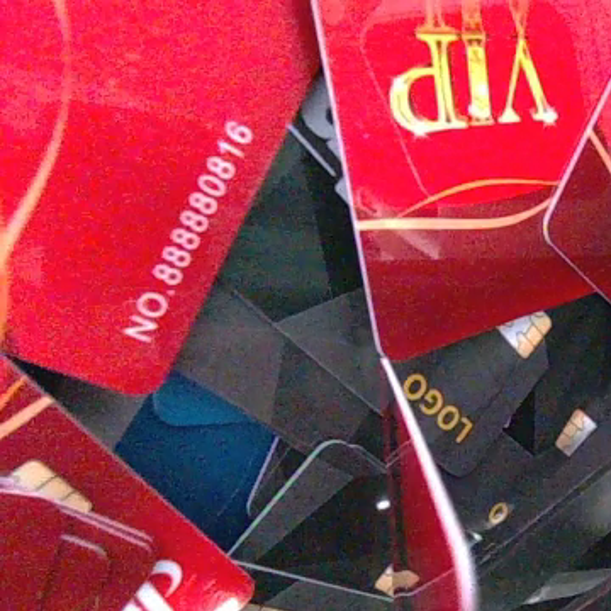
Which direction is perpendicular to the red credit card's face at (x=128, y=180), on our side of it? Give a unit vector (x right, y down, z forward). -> [0.31, 0.13, -0.94]
